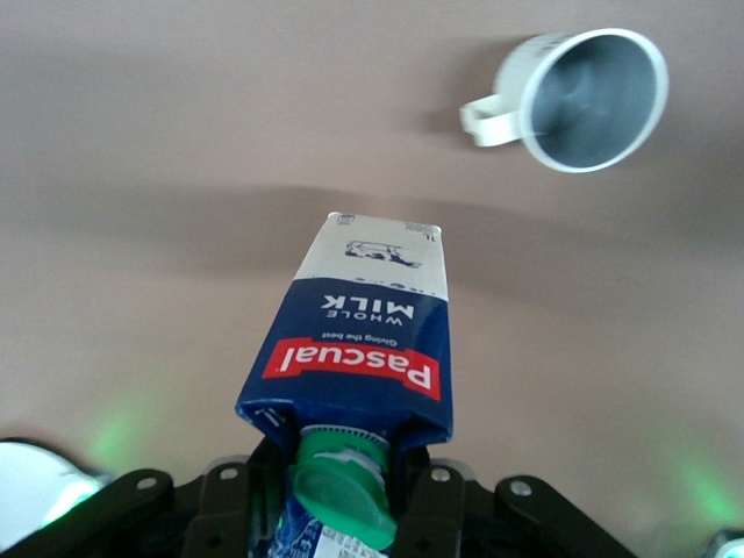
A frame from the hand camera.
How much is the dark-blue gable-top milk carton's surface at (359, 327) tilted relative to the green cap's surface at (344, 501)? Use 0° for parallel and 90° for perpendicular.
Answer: 84°
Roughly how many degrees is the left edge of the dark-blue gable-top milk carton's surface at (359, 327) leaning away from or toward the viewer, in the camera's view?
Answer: 1° toward the viewer
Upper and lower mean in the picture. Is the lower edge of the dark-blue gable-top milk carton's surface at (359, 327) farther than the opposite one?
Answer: No
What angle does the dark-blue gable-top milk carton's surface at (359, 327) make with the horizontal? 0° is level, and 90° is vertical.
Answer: 90°
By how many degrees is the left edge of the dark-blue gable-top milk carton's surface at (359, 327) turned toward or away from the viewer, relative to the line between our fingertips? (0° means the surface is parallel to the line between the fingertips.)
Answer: 2° toward the viewer
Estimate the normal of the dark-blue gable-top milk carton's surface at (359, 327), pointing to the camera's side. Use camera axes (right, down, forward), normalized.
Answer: [0.02, -0.88, -0.48]
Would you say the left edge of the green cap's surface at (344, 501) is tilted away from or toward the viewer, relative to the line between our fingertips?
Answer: Away from the viewer
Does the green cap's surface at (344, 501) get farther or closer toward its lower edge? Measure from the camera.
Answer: Farther
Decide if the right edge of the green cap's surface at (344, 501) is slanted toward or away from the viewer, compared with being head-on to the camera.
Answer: Toward the viewer
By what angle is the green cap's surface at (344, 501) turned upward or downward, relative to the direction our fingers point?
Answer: 18° downward
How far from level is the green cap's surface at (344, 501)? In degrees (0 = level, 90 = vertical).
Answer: 17°
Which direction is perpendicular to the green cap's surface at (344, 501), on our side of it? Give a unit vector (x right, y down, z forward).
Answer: [-0.30, 0.37, -0.88]
